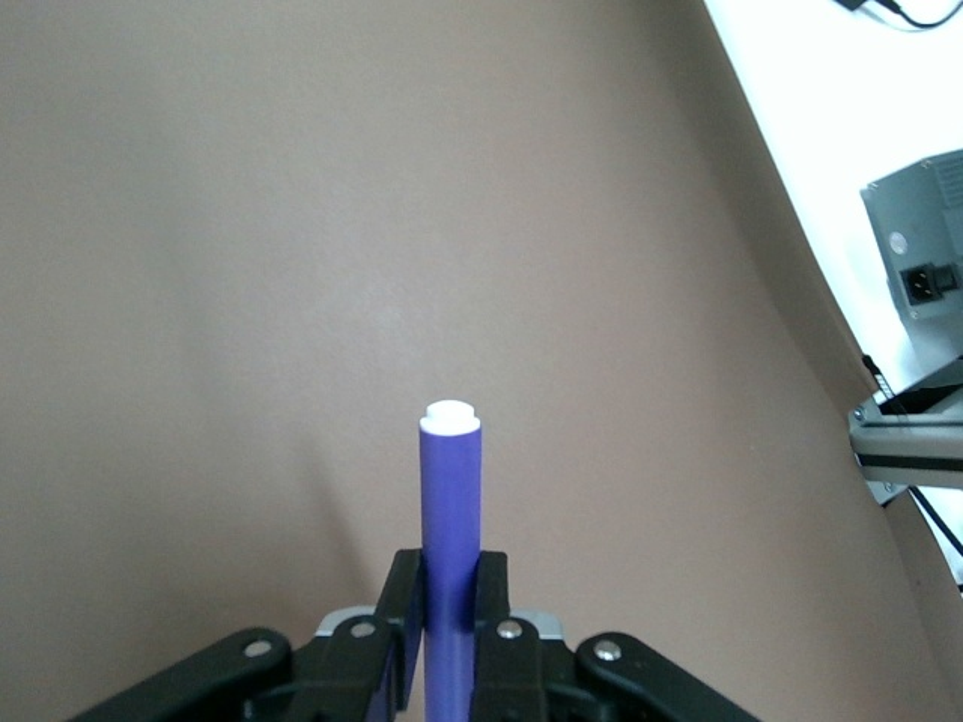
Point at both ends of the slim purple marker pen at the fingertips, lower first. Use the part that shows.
(450, 721) and (449, 400)
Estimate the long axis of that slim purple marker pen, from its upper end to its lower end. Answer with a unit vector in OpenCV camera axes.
(-0.01, 0.98, 0.20)
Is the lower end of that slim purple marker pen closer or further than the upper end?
Further
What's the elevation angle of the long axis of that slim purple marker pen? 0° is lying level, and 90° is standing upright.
18°
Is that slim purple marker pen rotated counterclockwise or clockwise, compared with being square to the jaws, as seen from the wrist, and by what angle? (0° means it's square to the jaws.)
2° clockwise
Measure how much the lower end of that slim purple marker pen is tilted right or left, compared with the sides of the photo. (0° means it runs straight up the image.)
0°
